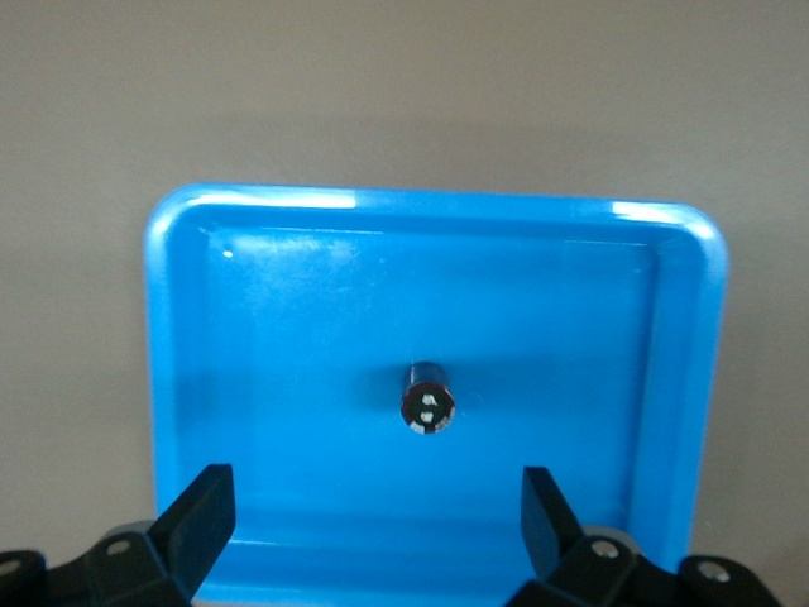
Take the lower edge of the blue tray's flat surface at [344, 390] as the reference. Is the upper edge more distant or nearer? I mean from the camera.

nearer

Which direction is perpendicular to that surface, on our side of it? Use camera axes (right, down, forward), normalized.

(-0.01, 0.15, -0.99)

